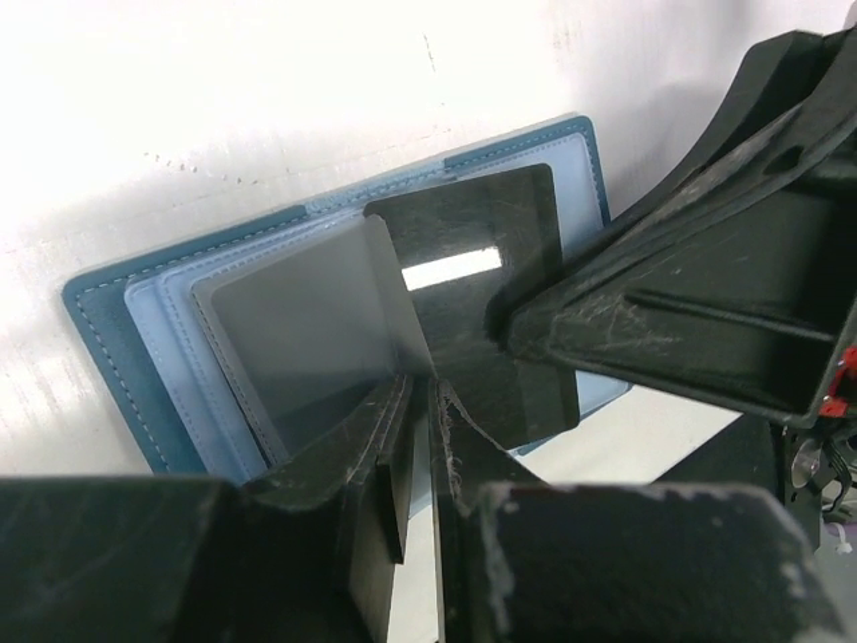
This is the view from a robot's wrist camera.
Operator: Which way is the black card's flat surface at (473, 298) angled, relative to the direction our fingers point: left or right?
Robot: Right.
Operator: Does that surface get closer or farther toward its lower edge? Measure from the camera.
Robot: Farther.
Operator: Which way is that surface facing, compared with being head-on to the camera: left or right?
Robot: Right.
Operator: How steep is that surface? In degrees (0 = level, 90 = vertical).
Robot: 7 degrees.
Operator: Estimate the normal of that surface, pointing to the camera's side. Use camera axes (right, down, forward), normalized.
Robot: [0.37, 0.23, -0.90]
